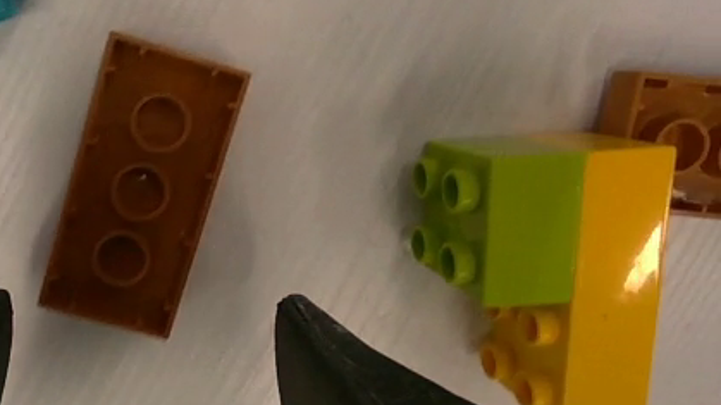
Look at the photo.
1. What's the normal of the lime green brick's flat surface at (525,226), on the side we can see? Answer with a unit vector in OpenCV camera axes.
(0.29, 0.20, -0.94)
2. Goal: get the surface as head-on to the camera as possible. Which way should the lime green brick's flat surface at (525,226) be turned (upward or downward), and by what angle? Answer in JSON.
{"turn": "up", "degrees": 15}
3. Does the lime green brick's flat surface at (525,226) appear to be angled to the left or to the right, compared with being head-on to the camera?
right
